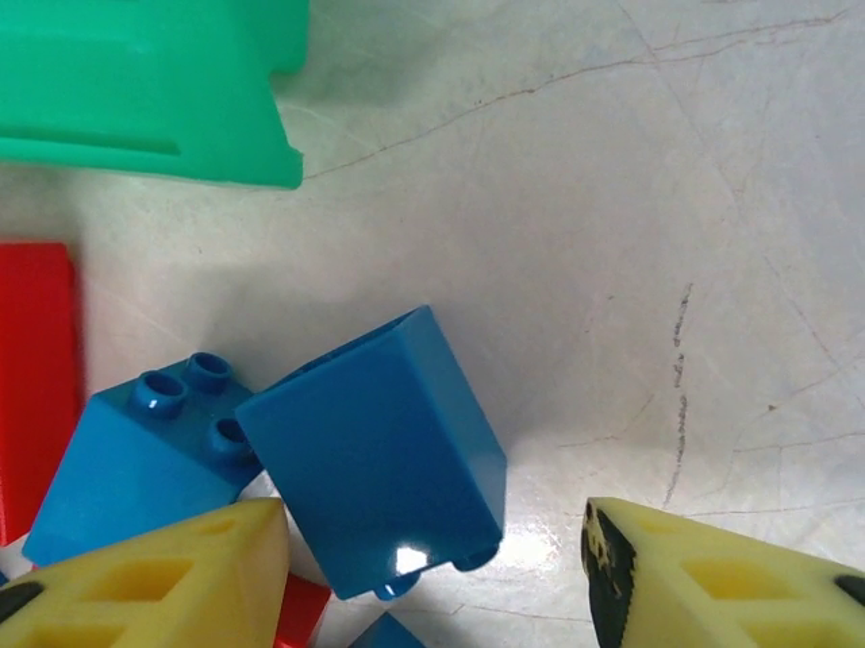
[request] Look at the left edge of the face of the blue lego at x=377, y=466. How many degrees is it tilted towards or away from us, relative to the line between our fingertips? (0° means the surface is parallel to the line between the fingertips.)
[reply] Away by 6 deg.
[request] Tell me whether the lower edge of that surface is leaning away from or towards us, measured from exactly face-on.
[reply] Away.
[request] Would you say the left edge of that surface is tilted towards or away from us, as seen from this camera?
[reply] Away.
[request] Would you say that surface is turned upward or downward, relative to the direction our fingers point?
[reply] Up.
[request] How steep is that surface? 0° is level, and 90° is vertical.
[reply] 3 deg.
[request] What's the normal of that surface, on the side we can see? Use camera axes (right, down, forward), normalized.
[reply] [-0.10, 0.17, -0.98]
